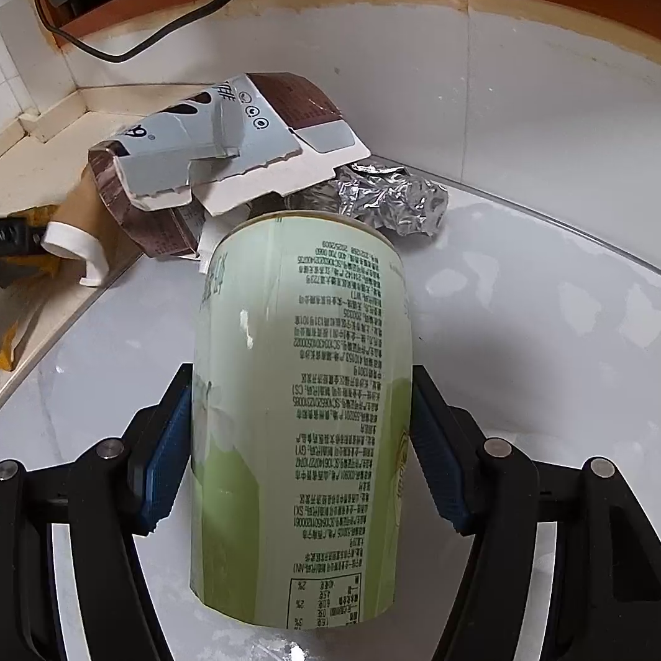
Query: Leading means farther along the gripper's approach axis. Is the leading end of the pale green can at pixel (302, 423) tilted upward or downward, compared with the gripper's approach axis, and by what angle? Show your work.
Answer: Ends: upper (306, 211); lower (297, 629)
Axis, lower to upper (right, down, forward): (0.00, -0.97, 0.26)
Fingers: (-0.07, -0.38, 0.92)
Result: Up by 53 degrees
